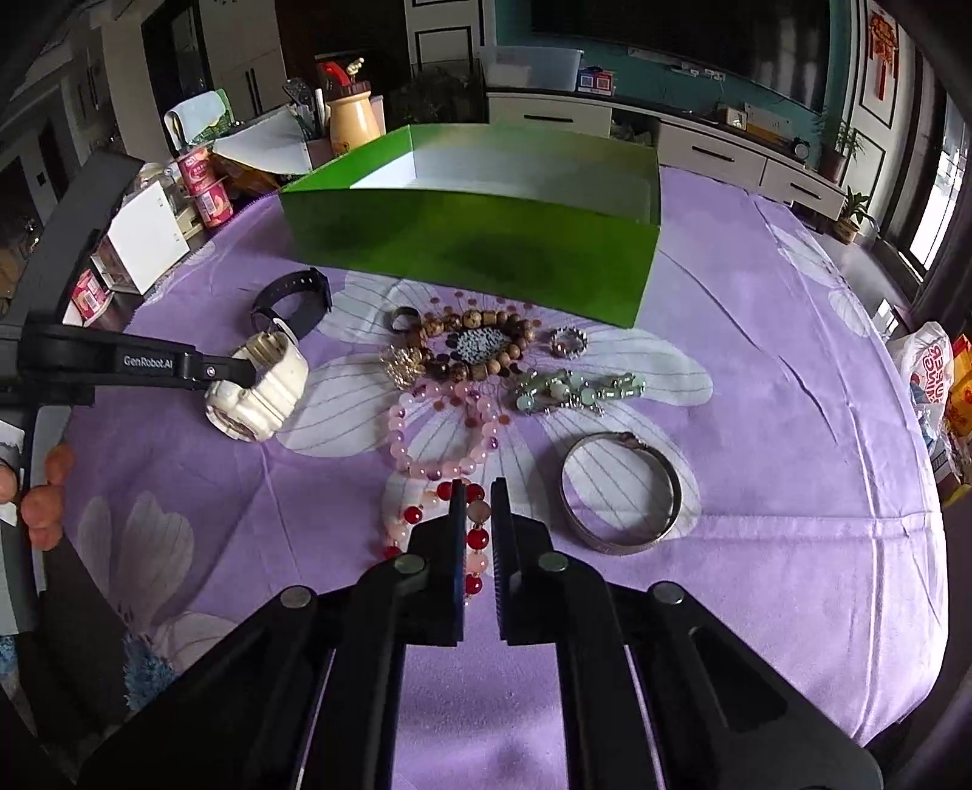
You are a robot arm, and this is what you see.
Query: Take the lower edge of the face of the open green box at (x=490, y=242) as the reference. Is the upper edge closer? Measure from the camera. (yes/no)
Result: yes
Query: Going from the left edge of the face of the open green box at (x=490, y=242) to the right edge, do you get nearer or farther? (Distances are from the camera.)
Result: nearer
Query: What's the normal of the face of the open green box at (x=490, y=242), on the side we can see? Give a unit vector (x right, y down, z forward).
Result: (-0.37, 0.75, -0.55)
